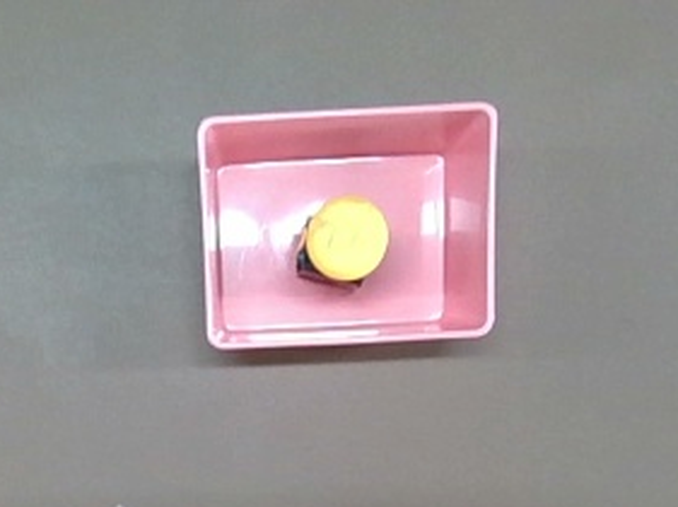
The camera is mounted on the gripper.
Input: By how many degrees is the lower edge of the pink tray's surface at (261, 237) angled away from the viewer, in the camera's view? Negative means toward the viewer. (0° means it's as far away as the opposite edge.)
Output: -6
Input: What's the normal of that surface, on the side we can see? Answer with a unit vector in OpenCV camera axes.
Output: [0.13, -0.09, -0.99]
